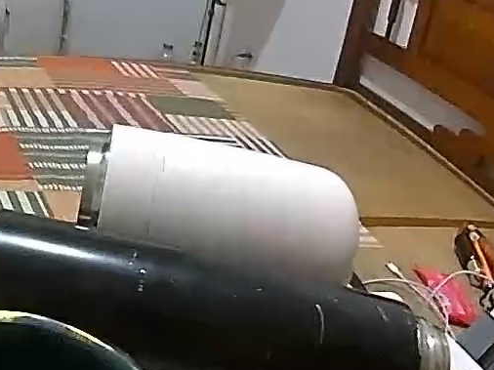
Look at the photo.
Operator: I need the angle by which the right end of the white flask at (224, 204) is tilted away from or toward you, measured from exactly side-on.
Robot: 11° away from me
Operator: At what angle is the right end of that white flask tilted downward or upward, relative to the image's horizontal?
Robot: 14° downward
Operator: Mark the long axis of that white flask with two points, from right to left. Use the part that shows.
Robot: (360, 241) and (85, 172)
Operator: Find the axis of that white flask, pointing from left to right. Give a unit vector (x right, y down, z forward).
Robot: (0.95, 0.23, 0.20)
